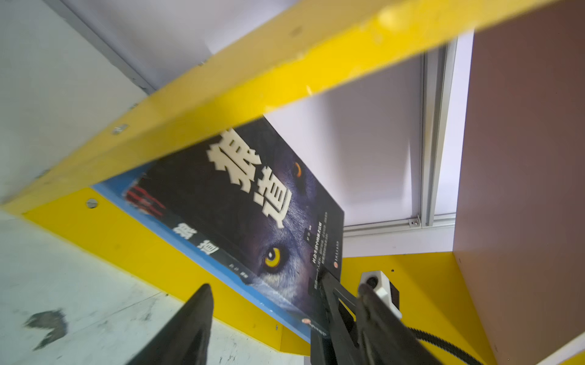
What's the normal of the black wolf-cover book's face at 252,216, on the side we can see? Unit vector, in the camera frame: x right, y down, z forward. [0.76, -0.33, -0.56]
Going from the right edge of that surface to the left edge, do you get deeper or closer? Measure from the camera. Closer.
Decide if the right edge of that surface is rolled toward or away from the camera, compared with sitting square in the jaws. Away.
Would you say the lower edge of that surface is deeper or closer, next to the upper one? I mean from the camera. Closer.
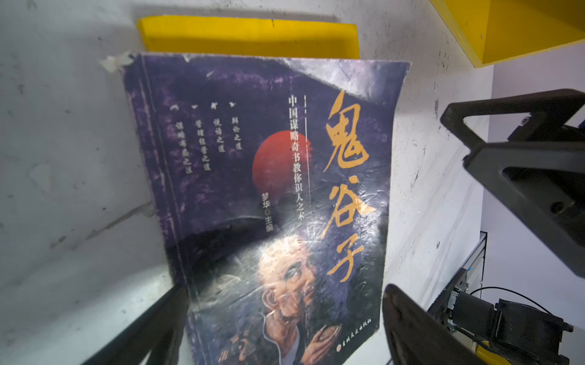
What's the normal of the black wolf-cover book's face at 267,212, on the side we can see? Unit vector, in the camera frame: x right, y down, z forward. [0.51, 0.16, -0.84]
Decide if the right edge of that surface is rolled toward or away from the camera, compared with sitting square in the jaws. Away.
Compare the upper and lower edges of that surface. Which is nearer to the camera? Upper.
